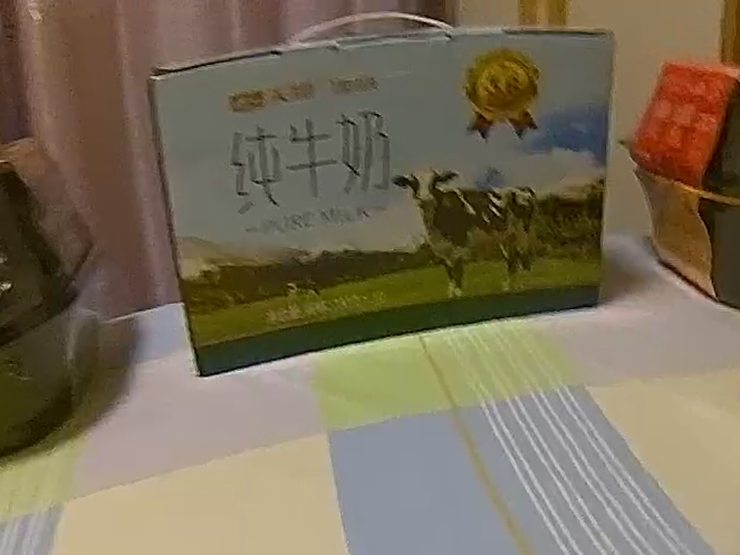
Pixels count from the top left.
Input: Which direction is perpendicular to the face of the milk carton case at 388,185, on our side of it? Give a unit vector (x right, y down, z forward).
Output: x=0.19, y=0.29, z=-0.94
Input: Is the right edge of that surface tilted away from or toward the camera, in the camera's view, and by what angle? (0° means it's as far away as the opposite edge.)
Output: away from the camera by 12 degrees
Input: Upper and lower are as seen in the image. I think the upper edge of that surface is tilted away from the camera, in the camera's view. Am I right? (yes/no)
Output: no
